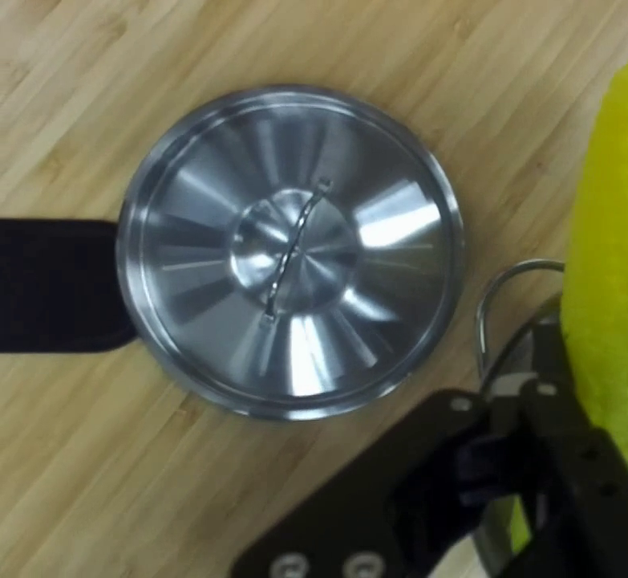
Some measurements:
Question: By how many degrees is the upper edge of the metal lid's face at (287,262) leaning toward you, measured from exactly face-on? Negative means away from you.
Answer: -3

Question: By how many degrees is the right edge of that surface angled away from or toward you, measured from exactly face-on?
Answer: 14° toward me

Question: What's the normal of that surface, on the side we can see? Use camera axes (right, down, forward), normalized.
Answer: [-0.20, 0.00, -0.98]

